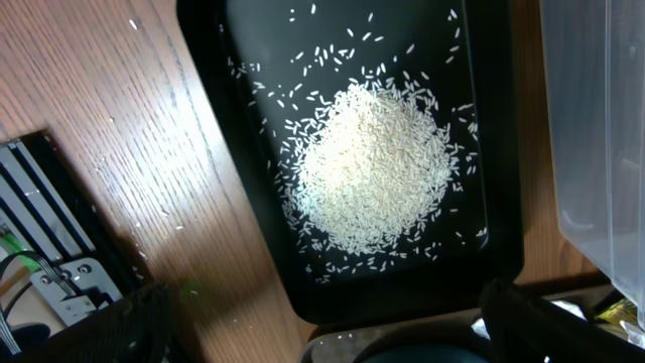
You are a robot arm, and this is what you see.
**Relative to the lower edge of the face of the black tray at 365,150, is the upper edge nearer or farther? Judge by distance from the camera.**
Nearer.

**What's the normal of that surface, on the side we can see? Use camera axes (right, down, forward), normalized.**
[-0.03, 0.38, -0.92]

